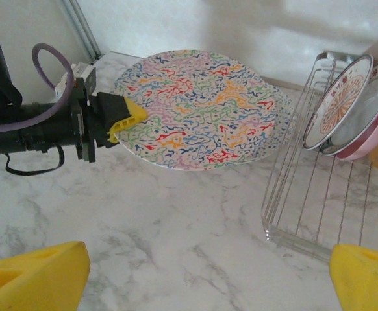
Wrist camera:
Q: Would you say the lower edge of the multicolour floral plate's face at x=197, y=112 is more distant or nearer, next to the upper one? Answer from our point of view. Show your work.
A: Normal (right, down, forward): x=-0.01, y=-0.57, z=-0.82
Result: nearer
